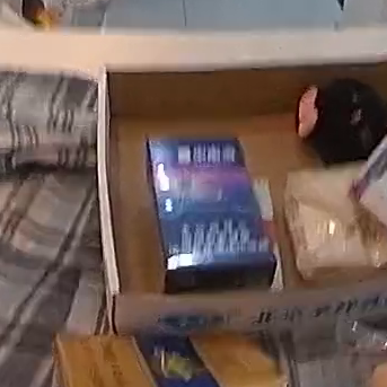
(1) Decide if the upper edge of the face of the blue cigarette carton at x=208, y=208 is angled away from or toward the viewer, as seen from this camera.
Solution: Away.
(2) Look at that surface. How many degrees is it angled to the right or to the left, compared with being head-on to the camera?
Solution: 8 degrees right.
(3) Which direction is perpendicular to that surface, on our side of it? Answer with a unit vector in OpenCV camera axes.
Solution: [0.08, -0.72, -0.69]
